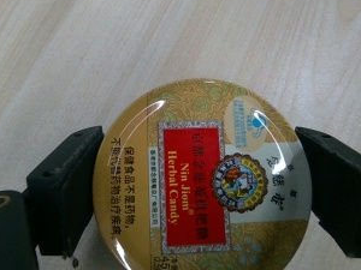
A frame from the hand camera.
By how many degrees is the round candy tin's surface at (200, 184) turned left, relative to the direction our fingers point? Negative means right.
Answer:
-2
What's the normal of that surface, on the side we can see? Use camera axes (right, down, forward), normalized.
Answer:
x=0.05, y=-0.15, z=-0.99
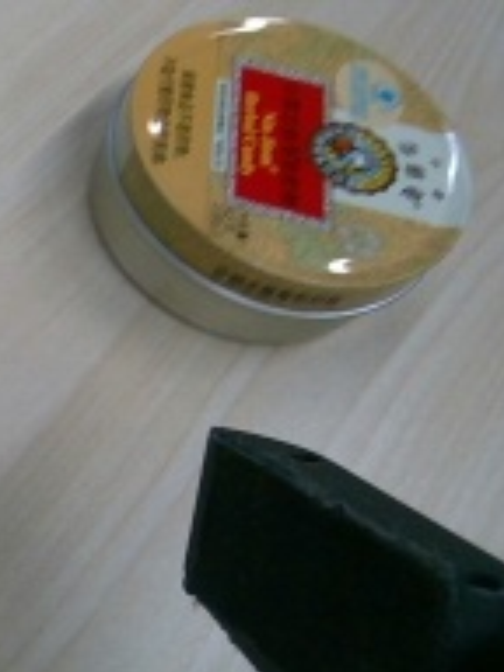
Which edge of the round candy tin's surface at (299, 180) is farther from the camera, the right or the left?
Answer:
the right edge
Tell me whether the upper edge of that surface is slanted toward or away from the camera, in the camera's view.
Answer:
away from the camera
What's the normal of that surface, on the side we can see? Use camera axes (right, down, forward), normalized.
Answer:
x=0.49, y=-0.46, z=-0.74
